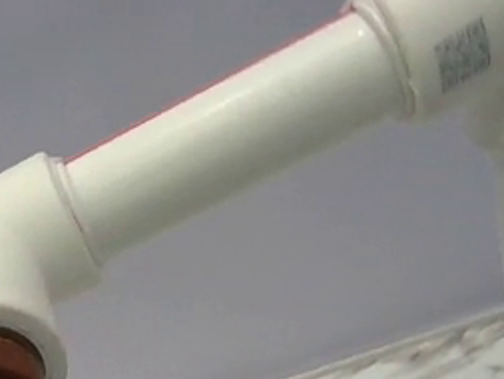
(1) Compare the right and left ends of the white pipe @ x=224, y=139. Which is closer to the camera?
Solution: left
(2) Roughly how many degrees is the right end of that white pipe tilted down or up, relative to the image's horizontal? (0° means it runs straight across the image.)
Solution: up by 27 degrees
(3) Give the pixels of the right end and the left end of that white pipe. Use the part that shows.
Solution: x=391, y=54 and x=79, y=214
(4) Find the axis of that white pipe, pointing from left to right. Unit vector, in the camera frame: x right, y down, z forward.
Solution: [0.90, -0.40, 0.17]
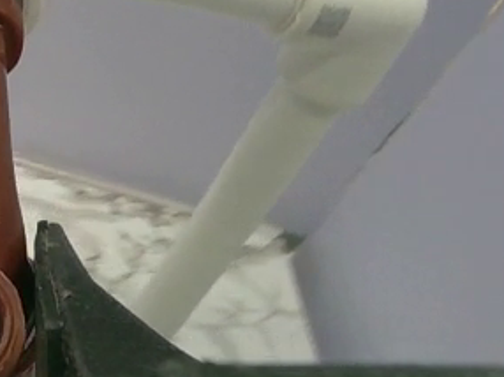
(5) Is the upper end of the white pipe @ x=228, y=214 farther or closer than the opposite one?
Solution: closer
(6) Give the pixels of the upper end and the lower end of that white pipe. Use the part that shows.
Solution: x=308, y=98 and x=150, y=324
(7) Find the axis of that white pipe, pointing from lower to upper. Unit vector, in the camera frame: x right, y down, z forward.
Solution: [0.45, -0.67, -0.59]
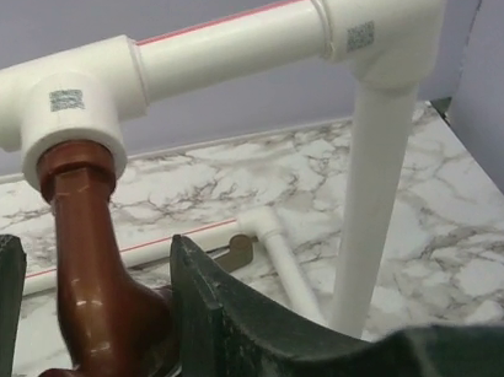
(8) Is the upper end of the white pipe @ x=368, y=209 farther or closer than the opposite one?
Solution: closer
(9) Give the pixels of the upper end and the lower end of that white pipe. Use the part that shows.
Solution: x=392, y=82 and x=343, y=333
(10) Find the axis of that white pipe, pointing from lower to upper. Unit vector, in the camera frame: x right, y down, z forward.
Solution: [-0.05, -0.66, -0.75]
